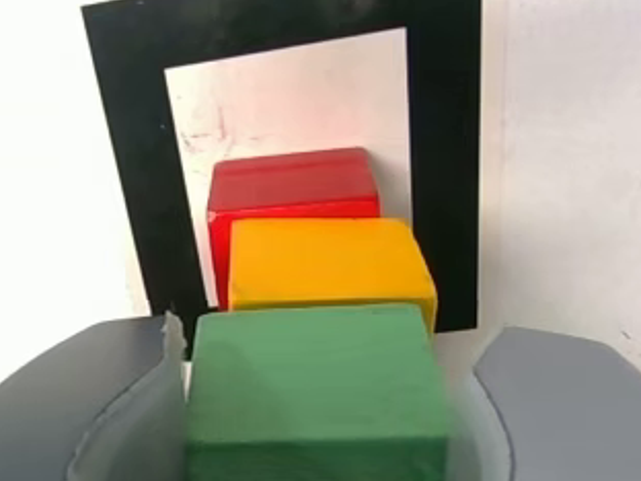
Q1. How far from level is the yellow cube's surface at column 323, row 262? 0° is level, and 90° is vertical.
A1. 88°.

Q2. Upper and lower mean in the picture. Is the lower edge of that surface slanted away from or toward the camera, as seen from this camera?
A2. Toward.

